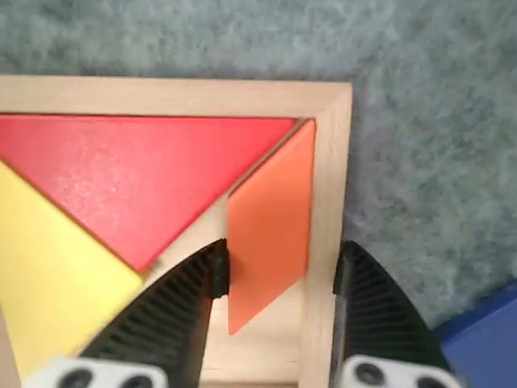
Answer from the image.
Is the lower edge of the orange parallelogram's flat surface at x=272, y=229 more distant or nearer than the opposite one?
More distant.
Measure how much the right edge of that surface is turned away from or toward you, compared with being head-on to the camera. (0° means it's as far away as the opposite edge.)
0 deg.
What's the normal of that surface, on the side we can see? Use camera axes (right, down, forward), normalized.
[-0.04, 0.32, -0.95]
